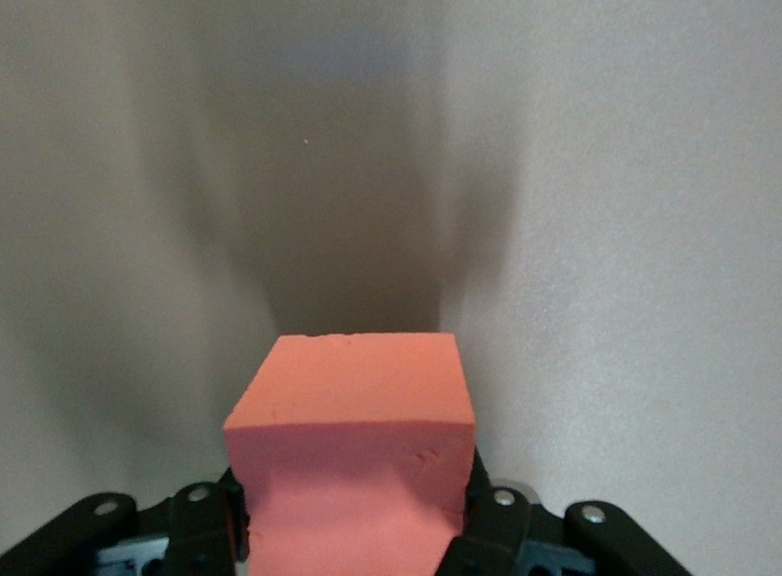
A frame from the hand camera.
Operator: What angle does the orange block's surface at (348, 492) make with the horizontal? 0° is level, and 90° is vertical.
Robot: 10°.
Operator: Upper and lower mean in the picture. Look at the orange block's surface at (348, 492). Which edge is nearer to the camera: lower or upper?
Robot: Upper.
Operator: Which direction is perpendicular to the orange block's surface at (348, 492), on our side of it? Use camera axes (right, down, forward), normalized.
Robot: x=0.00, y=0.28, z=-0.96
